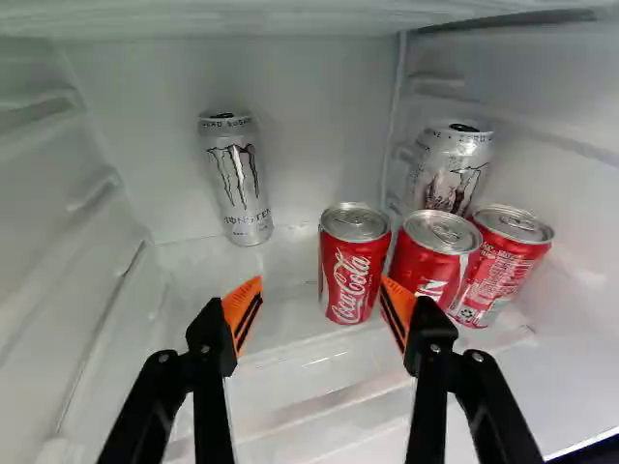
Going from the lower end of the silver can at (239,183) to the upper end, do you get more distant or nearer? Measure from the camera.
Nearer.
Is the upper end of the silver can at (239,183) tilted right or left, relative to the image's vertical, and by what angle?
12° left.
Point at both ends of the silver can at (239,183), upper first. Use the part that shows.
(224,110) and (253,245)
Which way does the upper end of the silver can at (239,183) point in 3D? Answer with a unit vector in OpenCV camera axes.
x=-0.02, y=-0.81, z=-0.58
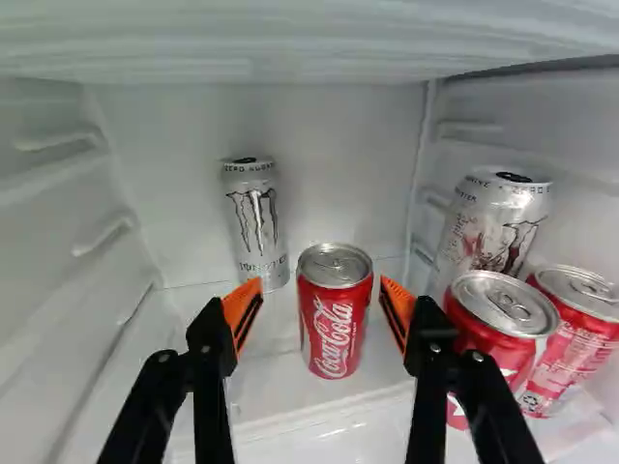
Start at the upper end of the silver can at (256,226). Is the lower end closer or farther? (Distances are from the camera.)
Farther.
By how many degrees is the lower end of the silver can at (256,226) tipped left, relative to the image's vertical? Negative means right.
-9
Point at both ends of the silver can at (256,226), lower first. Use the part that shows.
(266,291) and (245,157)
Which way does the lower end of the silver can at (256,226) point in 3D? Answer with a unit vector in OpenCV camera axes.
x=0.02, y=0.88, z=0.47
